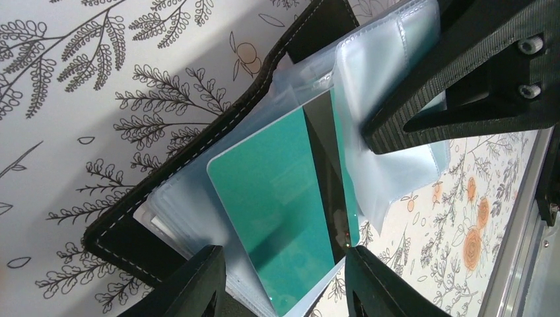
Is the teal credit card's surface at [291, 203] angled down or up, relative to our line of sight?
down
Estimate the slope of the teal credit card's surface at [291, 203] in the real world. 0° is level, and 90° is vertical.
18°
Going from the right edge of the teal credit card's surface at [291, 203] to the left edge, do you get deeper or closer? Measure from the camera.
closer
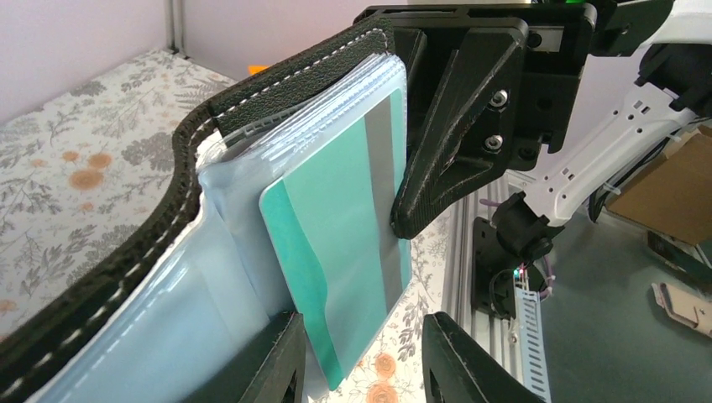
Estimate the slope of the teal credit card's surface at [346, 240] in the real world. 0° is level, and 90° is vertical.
65°
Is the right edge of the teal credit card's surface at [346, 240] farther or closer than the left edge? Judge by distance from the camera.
farther
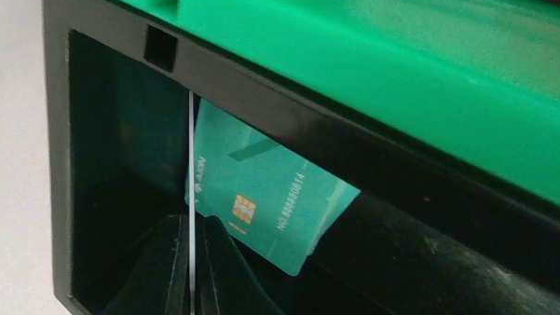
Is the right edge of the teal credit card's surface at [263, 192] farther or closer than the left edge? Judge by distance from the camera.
closer
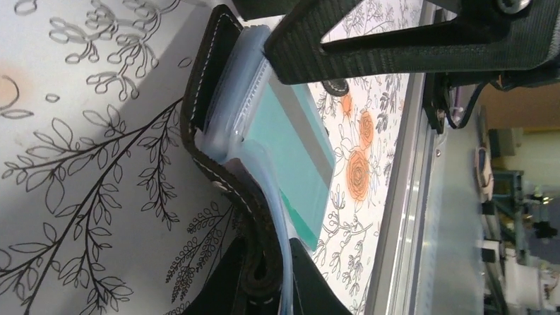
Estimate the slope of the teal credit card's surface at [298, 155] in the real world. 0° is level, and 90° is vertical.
11°
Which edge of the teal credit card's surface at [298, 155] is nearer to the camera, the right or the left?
the left edge
